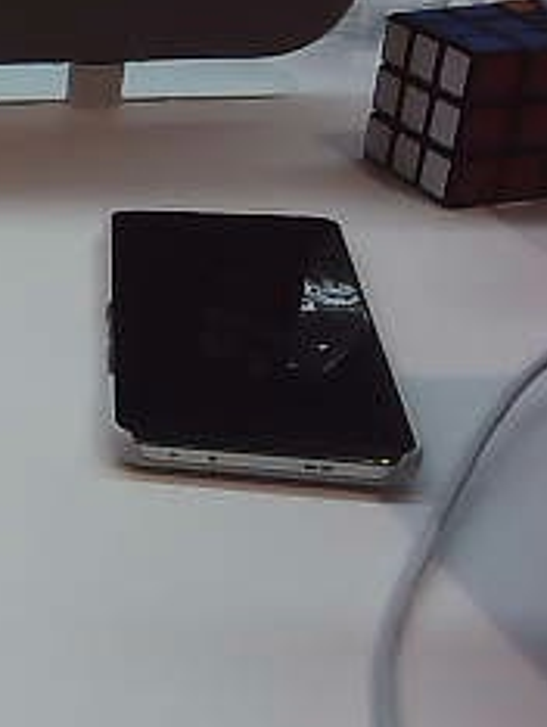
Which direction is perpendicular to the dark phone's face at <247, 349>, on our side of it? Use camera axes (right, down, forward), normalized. x=0.13, y=-0.87, z=-0.47
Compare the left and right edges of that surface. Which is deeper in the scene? the right edge
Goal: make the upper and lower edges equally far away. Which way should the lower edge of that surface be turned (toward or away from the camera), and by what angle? turn it 62 deg away from the camera
